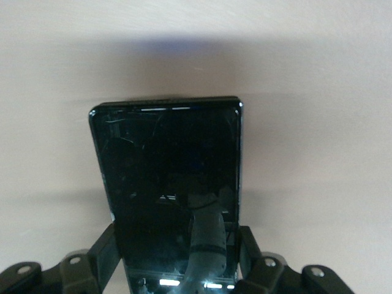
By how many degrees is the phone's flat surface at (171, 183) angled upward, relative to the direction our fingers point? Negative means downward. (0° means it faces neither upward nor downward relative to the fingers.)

-14

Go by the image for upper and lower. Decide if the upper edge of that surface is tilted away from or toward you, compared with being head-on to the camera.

toward

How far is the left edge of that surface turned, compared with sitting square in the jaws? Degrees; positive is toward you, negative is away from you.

-3

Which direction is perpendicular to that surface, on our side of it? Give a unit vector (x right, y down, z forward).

[-0.04, 0.34, -0.94]

